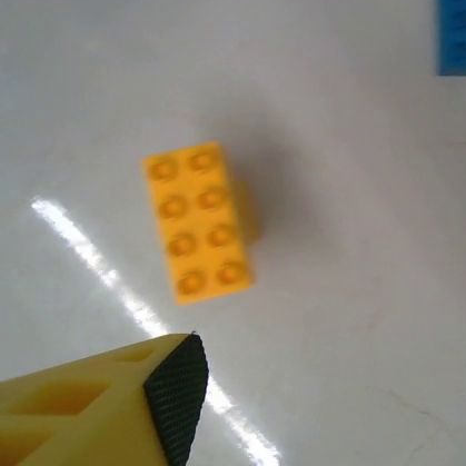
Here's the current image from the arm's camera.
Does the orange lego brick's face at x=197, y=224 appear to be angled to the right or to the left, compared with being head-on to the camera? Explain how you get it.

Normal (right, down, forward): x=-0.15, y=0.05, z=-0.99
Result: To the left

